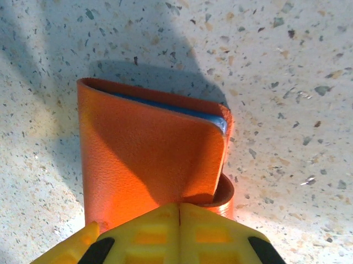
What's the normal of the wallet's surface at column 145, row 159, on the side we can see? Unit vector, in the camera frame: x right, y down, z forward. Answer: x=-0.29, y=0.31, z=-0.90
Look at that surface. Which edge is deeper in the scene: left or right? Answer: The left edge.
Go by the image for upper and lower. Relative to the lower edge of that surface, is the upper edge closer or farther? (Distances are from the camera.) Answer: Closer.
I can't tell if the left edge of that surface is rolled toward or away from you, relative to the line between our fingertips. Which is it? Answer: Away from me.
